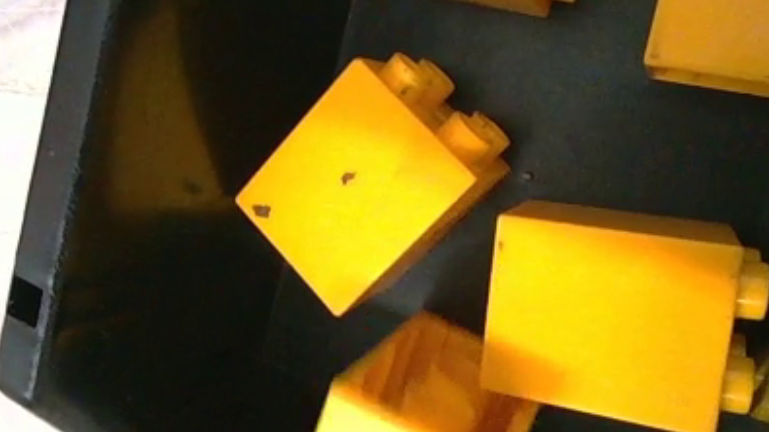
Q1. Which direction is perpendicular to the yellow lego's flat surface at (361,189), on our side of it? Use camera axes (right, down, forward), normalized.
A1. x=-0.31, y=0.08, z=-0.95

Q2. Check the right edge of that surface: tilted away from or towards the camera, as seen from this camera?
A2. towards the camera

